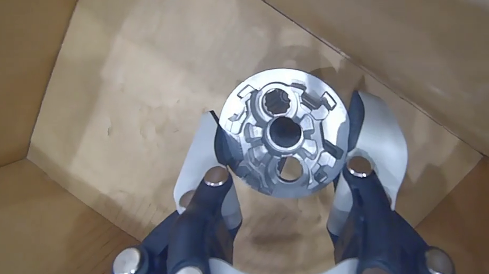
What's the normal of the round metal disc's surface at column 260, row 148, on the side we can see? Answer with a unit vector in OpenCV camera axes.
x=-0.28, y=0.19, z=-0.94
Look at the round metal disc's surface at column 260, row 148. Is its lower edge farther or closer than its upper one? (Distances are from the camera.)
farther
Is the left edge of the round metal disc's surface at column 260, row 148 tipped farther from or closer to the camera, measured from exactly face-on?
farther from the camera
